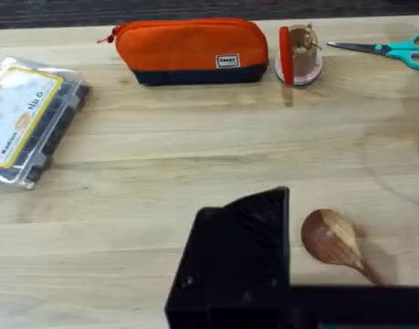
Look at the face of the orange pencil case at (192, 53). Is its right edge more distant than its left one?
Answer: nope
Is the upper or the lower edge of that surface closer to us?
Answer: upper
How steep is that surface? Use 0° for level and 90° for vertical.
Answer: 71 degrees
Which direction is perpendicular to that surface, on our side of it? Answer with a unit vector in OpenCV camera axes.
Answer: [-0.09, 0.76, -0.64]
